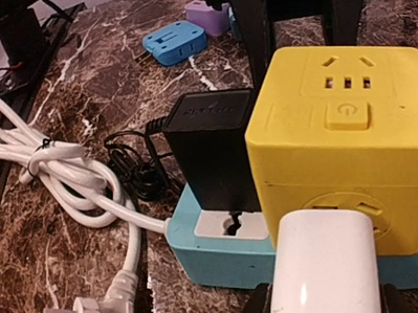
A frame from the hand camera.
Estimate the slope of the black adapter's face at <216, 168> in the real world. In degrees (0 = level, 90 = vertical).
85°.
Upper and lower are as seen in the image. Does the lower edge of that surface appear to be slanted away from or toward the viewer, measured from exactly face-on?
Away from the viewer.
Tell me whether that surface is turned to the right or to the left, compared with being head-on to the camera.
To the left.
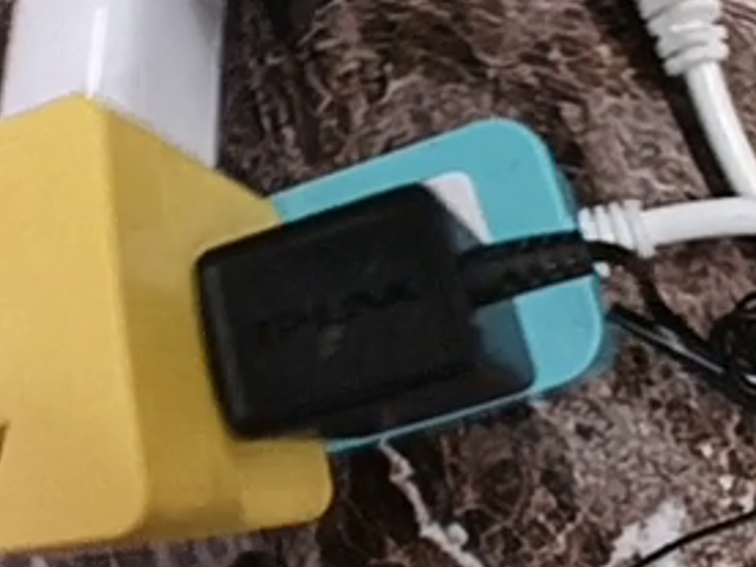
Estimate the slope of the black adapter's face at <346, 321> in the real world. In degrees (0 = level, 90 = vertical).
3°.
